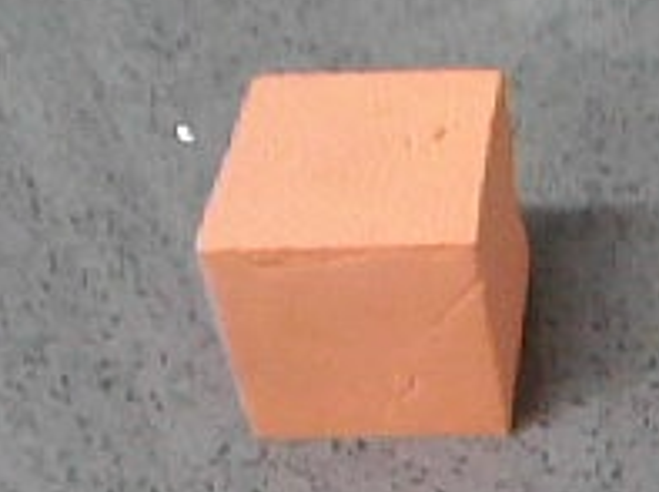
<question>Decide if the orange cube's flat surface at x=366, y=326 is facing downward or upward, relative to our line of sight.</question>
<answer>down</answer>
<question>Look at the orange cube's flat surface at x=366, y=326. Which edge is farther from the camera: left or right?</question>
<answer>left</answer>
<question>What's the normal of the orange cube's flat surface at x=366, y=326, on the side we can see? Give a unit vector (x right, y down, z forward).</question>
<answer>x=-0.15, y=0.68, z=-0.71</answer>
